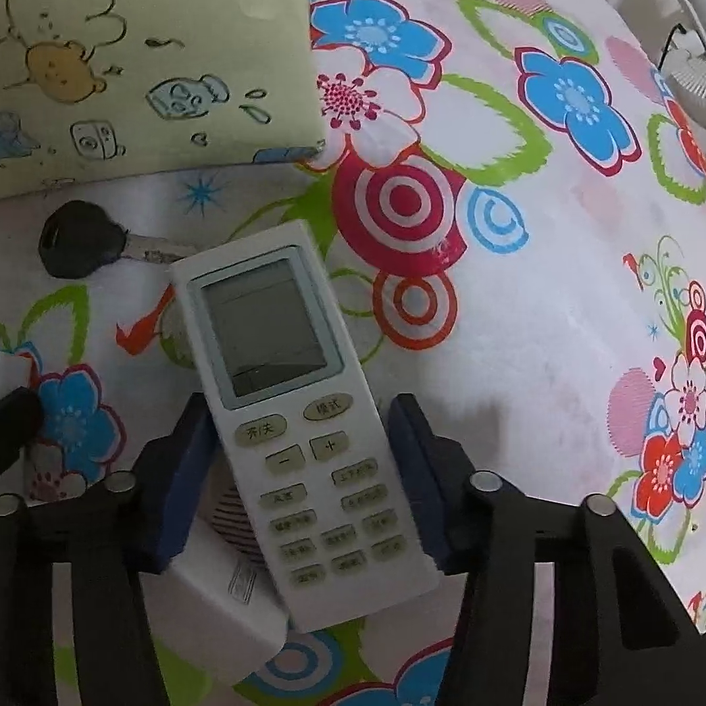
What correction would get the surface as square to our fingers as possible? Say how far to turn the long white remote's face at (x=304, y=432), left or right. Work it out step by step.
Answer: Normal (right, down, forward): [0.11, -0.11, -0.99]
Fingers: [-0.12, -0.38, 0.92]
Result: turn it 1 deg right
